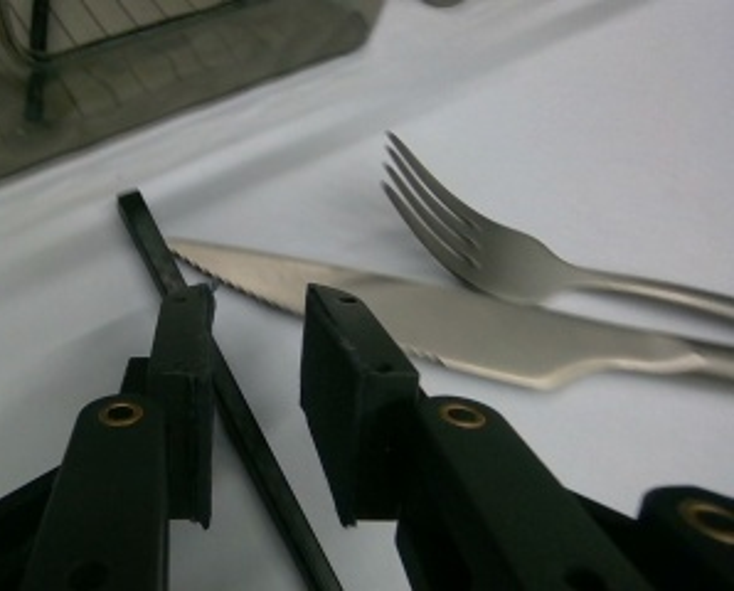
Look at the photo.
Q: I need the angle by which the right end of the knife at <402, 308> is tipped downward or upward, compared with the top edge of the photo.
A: 14 degrees downward
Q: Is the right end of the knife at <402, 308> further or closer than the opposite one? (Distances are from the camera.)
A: further
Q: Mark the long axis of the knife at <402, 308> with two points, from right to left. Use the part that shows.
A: <729, 392> and <167, 247>
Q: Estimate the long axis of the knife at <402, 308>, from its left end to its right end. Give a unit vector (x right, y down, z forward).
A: [0.93, 0.25, 0.26]
